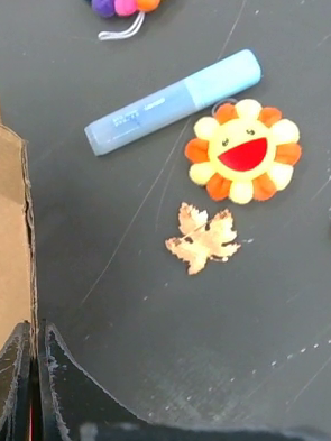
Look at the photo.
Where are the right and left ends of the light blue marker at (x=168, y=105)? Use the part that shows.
(x=258, y=62) and (x=90, y=144)

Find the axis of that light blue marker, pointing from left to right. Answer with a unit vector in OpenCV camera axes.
[0.91, -0.40, 0.10]

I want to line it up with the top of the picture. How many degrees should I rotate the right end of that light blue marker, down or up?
turn it down by 26 degrees

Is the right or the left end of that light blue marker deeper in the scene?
right

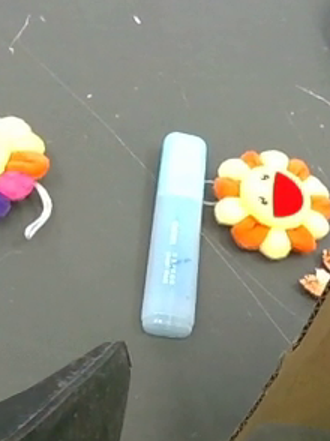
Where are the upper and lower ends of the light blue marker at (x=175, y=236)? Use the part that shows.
(x=185, y=134) and (x=167, y=337)

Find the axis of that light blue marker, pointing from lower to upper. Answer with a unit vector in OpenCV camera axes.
[0.09, -0.79, 0.61]

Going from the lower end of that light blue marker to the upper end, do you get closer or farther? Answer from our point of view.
farther

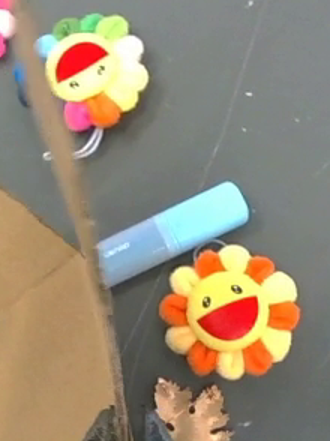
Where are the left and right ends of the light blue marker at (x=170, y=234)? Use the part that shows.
(x=99, y=271) and (x=243, y=197)

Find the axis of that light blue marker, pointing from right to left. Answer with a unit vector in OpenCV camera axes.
[-0.89, 0.45, -0.10]

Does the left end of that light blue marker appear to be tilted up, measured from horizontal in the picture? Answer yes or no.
no

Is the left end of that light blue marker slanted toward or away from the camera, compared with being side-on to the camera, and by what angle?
toward by 5 degrees

